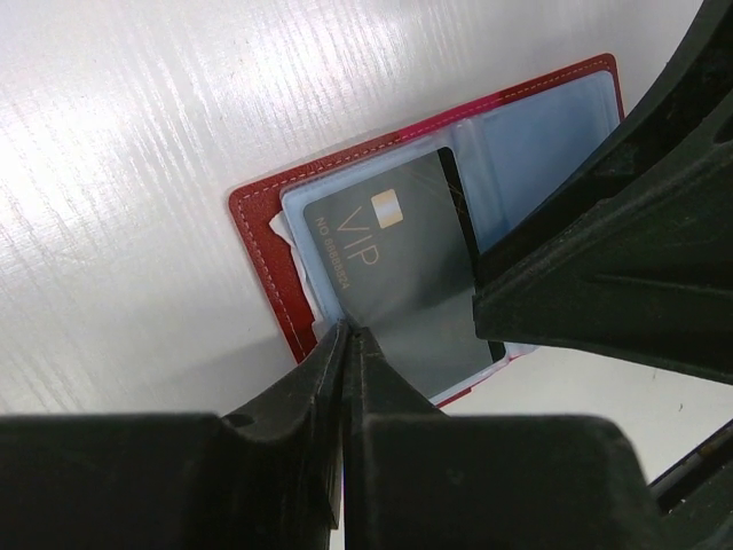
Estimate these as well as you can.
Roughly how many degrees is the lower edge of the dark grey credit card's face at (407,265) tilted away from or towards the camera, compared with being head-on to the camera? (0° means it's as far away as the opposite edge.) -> 14° away
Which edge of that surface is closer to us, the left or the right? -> left
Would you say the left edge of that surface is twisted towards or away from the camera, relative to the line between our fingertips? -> towards
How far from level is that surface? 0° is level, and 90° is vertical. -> 4°
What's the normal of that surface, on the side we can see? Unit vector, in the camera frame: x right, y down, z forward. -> [0.32, 0.24, -0.92]
